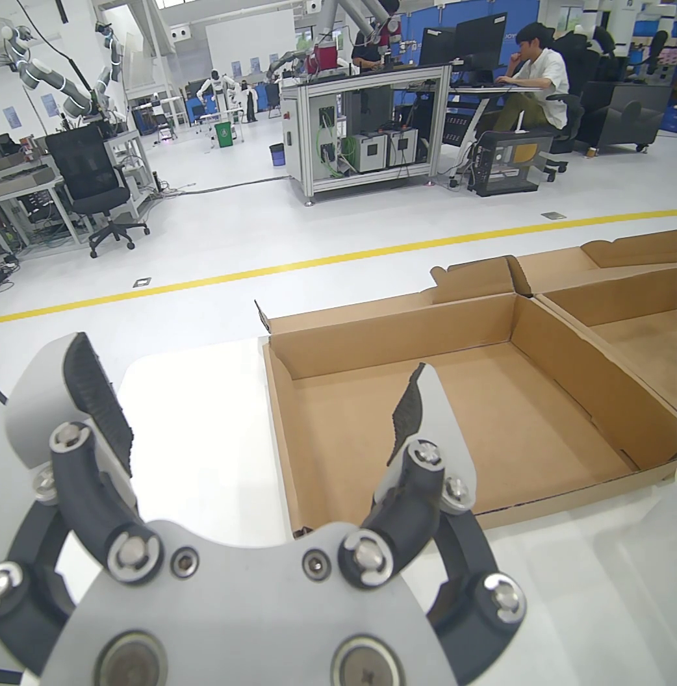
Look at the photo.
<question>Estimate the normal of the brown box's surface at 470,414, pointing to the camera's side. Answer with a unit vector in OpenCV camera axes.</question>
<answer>(-0.01, -0.77, -0.64)</answer>
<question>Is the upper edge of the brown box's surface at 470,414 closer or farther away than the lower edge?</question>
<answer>Farther away.</answer>
